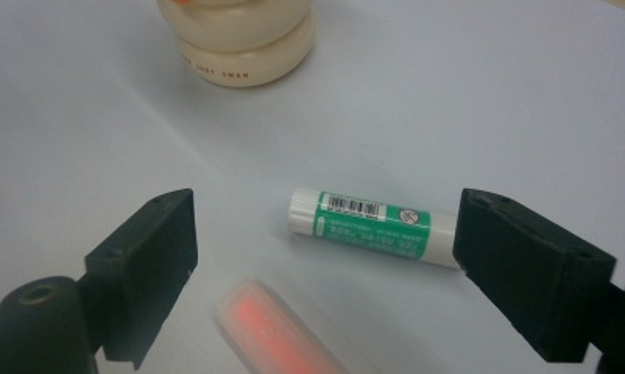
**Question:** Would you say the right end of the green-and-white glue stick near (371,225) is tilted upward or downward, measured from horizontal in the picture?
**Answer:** down

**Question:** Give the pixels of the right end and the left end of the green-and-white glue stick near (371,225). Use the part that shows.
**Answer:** (463,245) and (289,207)

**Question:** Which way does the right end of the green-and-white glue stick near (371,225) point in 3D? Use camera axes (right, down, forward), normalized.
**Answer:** x=0.97, y=0.20, z=-0.12

